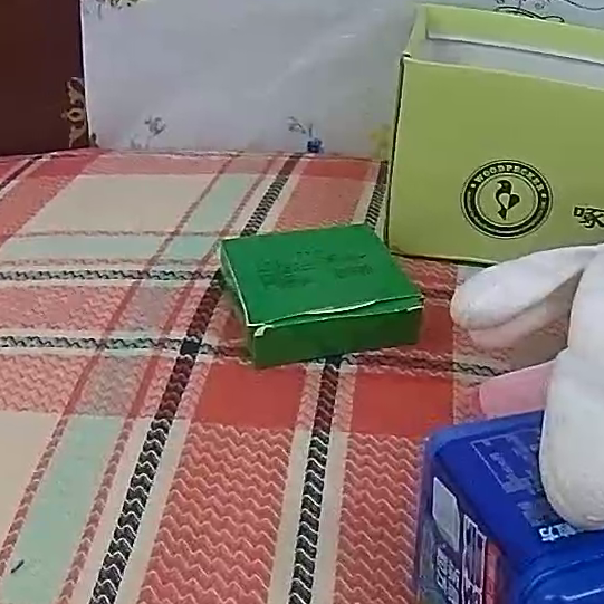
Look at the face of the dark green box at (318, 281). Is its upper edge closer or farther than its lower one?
Farther

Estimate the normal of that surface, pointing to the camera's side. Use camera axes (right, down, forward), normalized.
(0.01, -0.83, -0.55)

